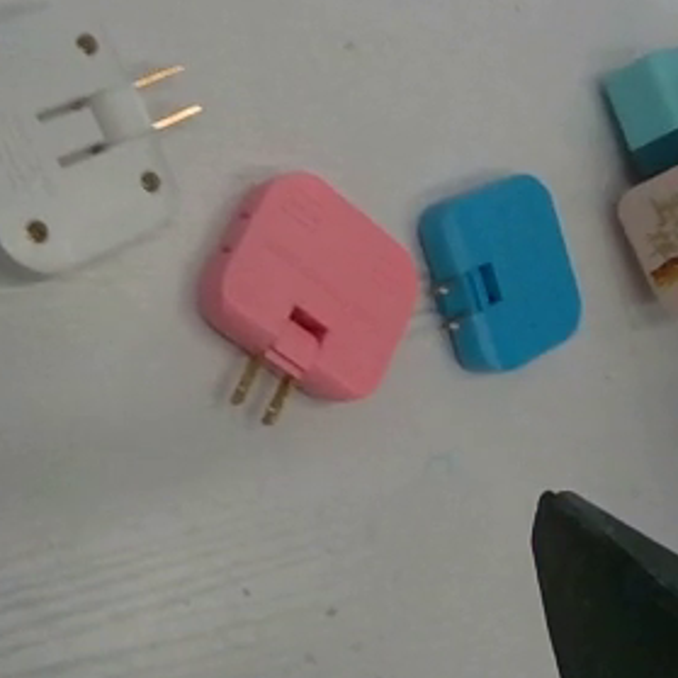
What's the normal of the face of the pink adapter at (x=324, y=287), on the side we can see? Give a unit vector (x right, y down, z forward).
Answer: (0.57, -0.03, -0.82)
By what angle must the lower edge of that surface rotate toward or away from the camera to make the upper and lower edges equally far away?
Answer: turn it 5° away from the camera
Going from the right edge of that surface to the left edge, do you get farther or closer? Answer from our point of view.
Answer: closer
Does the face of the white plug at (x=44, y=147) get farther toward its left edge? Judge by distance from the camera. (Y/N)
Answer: N
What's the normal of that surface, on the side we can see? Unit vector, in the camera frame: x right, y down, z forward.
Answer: (0.58, -0.05, -0.81)
